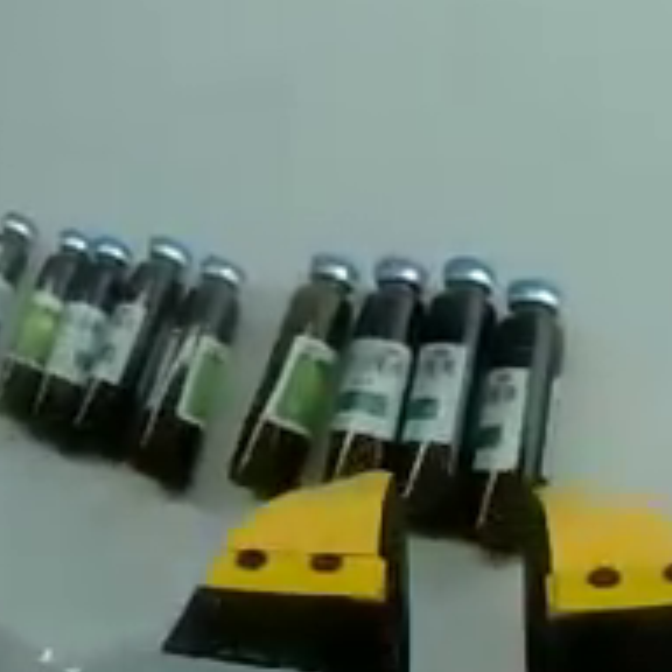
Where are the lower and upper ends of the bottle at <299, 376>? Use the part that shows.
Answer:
<261, 495> and <339, 257>
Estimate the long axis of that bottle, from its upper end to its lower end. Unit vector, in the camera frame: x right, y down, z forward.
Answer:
(-0.30, 0.91, -0.27)
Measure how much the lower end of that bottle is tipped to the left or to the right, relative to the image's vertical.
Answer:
18 degrees left
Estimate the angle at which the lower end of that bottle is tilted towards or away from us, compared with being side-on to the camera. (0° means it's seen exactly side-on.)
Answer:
12 degrees towards
